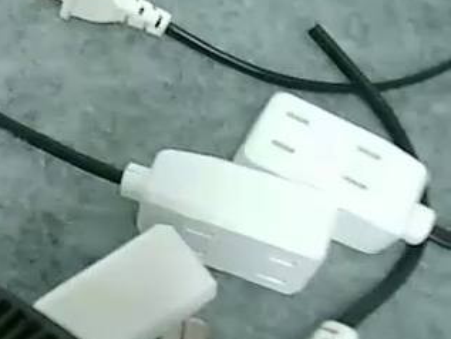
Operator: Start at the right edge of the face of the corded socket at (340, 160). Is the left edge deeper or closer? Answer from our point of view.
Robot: Closer.
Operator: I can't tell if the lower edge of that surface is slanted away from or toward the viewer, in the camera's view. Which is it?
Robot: Toward.
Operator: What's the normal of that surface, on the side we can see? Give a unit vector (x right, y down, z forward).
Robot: (0.30, -0.45, -0.84)
